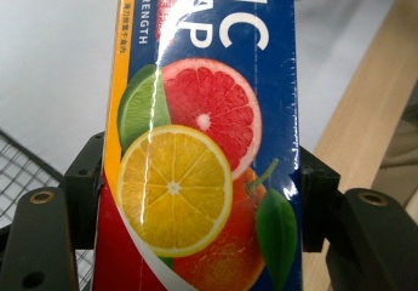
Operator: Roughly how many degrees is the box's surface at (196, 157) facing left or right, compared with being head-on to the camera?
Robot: 4° right
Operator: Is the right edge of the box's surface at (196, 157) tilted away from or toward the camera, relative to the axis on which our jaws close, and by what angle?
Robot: 3° toward the camera
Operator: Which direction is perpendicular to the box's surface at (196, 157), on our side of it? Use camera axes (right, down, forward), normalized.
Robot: x=0.12, y=-0.18, z=-0.98
